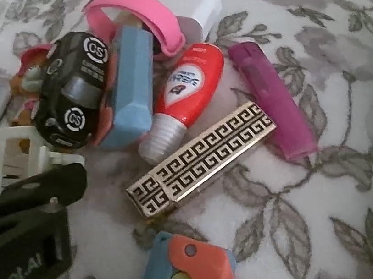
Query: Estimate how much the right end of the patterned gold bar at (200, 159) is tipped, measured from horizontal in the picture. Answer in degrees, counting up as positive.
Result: 38
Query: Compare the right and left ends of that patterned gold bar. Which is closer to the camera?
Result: Left
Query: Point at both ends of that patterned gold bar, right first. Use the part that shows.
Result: (265, 109) and (137, 210)
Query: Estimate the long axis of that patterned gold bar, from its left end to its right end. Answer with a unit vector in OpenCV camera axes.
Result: (0.77, -0.60, 0.20)
